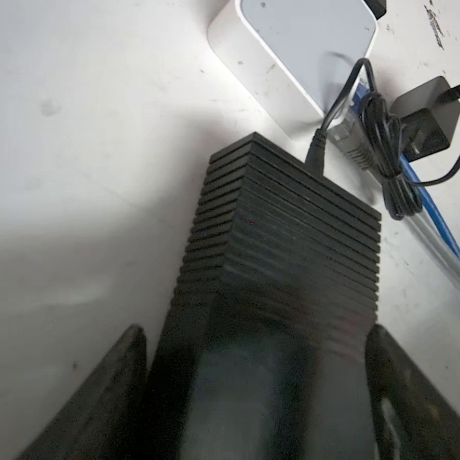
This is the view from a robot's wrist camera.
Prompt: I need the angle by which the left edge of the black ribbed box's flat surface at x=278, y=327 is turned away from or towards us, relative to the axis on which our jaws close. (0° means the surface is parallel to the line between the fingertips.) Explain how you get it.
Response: Normal (right, down, forward): [0.52, -0.15, -0.84]
Line between the fingertips: [1.00, 0.00, -0.06]
Result: 35 deg towards

